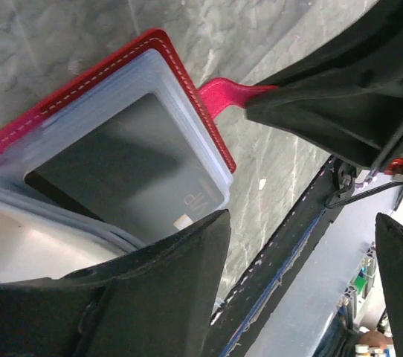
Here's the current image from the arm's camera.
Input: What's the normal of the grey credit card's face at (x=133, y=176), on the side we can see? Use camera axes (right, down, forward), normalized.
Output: (0.60, 0.40, -0.70)
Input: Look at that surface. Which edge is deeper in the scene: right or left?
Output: Right.
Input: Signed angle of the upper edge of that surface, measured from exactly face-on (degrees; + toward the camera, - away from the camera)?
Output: 26
